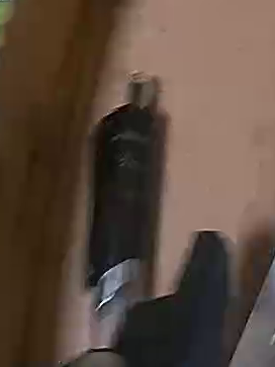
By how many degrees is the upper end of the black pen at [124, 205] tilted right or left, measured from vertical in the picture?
6° right

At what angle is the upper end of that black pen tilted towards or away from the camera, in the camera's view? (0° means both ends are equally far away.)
16° away

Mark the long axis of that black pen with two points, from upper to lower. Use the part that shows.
[141, 77] and [113, 333]

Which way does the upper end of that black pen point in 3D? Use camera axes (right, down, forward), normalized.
x=0.12, y=-0.95, z=0.30

